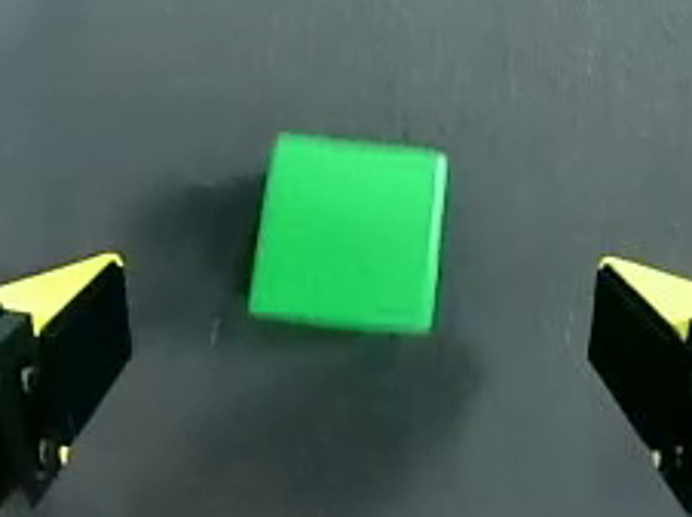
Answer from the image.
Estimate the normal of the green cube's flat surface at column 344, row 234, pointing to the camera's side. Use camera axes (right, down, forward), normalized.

x=0.02, y=-0.04, z=-1.00

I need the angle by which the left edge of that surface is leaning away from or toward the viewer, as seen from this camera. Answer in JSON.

{"direction": "toward", "degrees": 1}

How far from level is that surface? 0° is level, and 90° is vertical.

1 deg

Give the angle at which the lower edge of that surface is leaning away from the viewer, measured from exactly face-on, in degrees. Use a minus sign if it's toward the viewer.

-4

